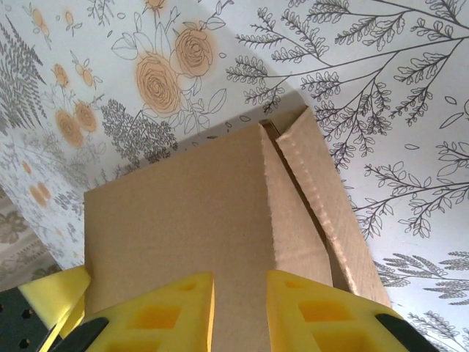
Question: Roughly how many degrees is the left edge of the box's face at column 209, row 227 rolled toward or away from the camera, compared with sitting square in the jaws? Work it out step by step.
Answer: Normal (right, down, forward): x=-0.70, y=-0.09, z=-0.71
Line between the fingertips: x=1.00, y=-0.02, z=-0.01
Result: 44° away

